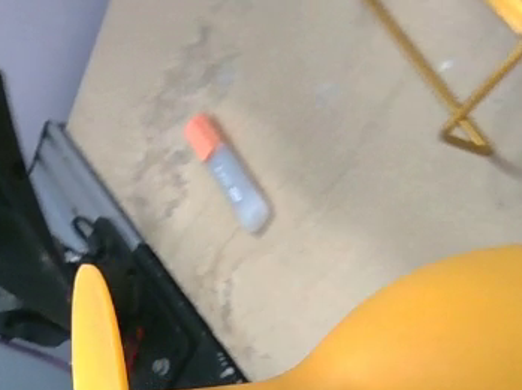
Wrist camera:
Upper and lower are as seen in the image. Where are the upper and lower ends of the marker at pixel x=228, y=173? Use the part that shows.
x=190, y=119 and x=265, y=225
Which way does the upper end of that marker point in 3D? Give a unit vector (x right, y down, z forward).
x=-0.47, y=-0.63, z=0.61
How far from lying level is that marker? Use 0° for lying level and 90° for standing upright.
3 degrees
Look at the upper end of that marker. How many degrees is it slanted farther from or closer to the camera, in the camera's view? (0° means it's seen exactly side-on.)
farther from the camera by 41 degrees
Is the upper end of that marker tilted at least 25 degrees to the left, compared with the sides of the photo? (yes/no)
yes
